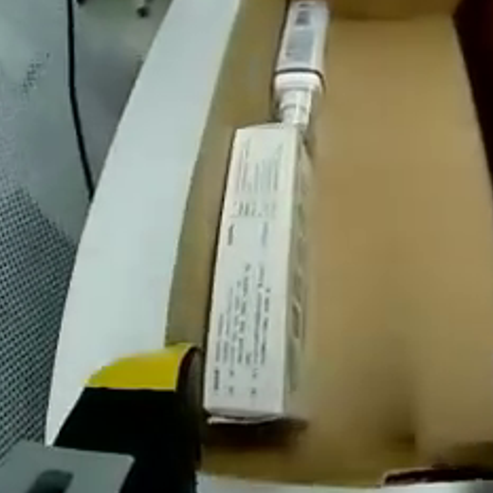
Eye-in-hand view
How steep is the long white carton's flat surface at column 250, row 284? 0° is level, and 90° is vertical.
2 degrees
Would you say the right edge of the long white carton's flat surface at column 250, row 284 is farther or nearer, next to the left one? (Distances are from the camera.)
Nearer
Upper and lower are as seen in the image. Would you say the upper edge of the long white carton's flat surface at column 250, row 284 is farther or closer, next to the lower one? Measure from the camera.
Farther
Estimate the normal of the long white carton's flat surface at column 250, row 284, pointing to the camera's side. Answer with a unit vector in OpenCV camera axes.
[-0.23, -0.40, -0.89]
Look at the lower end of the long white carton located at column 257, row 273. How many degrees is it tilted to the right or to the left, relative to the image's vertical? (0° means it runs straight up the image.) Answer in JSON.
{"direction": "left", "degrees": 3}
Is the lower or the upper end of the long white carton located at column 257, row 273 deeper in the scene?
The upper end
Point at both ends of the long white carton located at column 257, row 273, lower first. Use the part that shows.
column 254, row 423 and column 268, row 122
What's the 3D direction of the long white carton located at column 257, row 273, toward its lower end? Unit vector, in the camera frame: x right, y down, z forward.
[-0.07, 0.92, -0.39]
